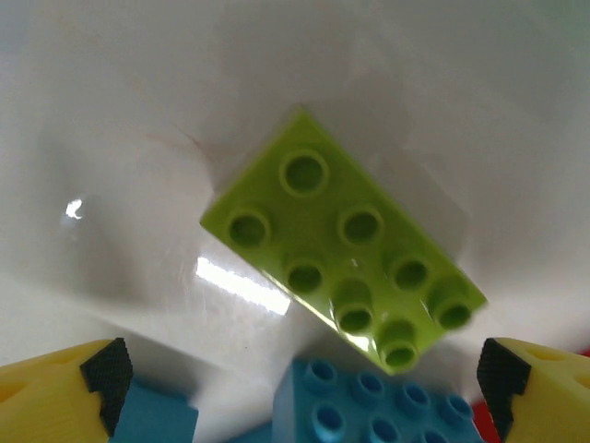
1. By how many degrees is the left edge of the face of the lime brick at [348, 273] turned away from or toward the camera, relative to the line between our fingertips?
4 deg toward
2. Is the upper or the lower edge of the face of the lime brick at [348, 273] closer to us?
Upper
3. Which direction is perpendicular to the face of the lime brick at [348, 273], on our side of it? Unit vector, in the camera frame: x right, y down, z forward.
[0.06, 0.38, -0.92]
